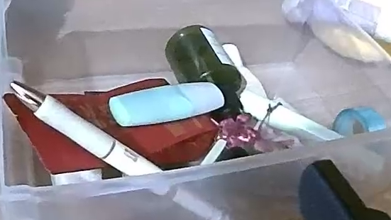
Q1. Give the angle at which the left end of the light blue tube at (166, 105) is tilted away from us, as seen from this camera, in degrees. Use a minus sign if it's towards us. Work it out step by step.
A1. Ends: left (109, 114); right (223, 94)
Axis, right to left (right, down, forward): x=-0.81, y=0.16, z=-0.56
Result: -31

